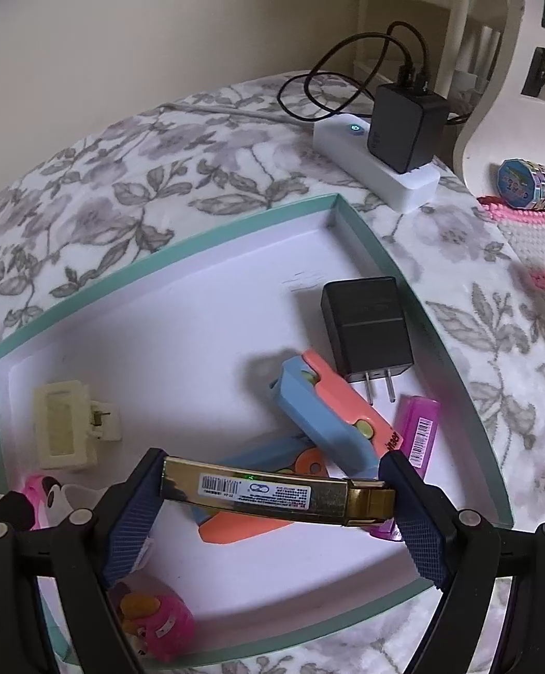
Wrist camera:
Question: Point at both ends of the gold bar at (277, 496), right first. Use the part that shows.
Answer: (393, 506) and (161, 475)

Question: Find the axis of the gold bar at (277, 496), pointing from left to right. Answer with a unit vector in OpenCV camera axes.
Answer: x=0.99, y=0.09, z=-0.13

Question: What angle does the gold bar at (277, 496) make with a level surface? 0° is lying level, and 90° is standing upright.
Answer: 2 deg

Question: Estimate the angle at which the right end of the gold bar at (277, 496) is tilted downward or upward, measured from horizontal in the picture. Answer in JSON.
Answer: {"direction": "down", "degrees": 8}

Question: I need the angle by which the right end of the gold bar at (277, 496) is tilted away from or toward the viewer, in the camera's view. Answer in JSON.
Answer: {"direction": "toward", "degrees": 4}

